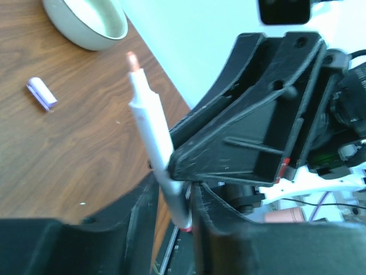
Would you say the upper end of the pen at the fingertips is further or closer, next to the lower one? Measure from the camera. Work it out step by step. Ends: upper 130,51; lower 184,232
Axis, lower to upper (right, down, forward): [-0.18, -0.83, -0.52]
Result: closer
